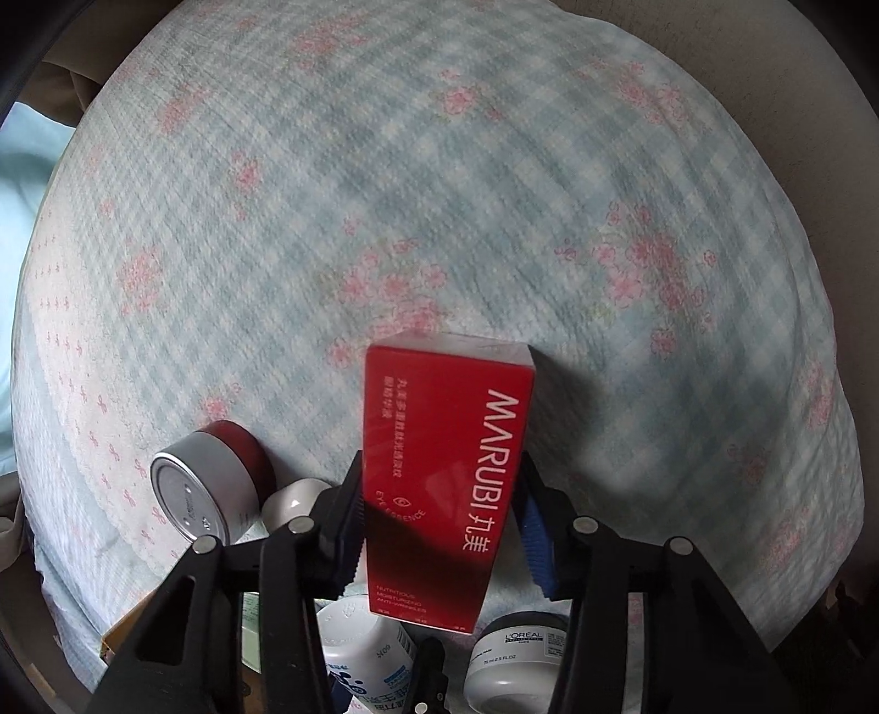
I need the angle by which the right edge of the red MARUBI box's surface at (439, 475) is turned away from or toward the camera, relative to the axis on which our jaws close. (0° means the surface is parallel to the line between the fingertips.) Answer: 11 degrees toward
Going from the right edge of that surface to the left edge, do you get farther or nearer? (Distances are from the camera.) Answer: farther
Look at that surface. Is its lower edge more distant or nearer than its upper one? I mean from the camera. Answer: more distant
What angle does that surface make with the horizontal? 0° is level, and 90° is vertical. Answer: 5 degrees
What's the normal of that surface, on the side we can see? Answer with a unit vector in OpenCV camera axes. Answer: x=-0.20, y=0.18, z=-0.96
